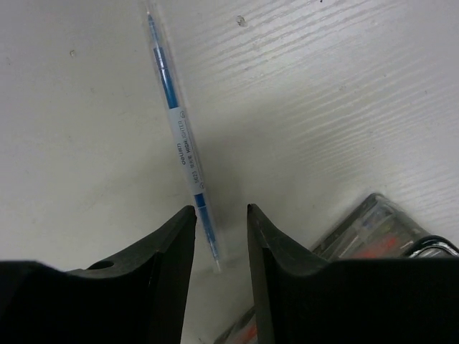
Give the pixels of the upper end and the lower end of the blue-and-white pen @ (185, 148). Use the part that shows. (147, 11) and (220, 270)
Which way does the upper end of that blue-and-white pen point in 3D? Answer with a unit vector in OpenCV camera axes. (-0.23, -0.94, -0.25)
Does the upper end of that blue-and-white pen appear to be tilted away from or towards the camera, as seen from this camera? towards the camera
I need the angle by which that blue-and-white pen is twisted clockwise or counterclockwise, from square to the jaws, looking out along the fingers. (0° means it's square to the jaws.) 15 deg counterclockwise
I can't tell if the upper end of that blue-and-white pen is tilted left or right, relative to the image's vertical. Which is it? left
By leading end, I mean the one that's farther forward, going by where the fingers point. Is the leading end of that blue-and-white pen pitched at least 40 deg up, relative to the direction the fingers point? yes
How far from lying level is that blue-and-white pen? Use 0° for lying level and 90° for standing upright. 0 deg
